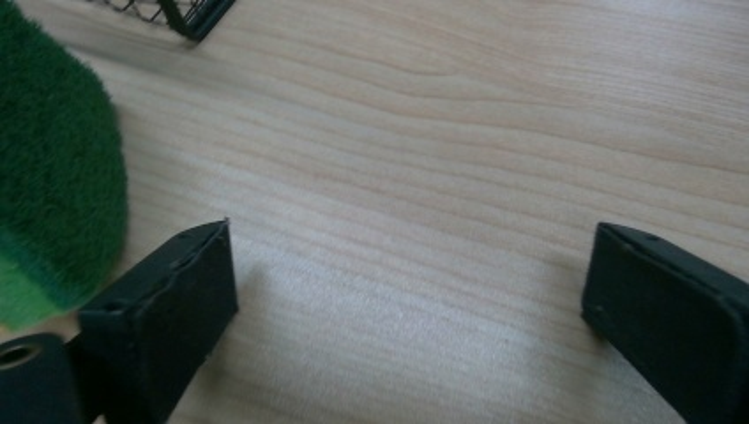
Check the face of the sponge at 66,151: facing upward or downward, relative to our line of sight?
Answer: upward
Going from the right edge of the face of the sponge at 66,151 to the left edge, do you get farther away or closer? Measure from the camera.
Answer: closer
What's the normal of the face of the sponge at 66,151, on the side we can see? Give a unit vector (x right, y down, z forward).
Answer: x=0.96, y=-0.26, z=0.04
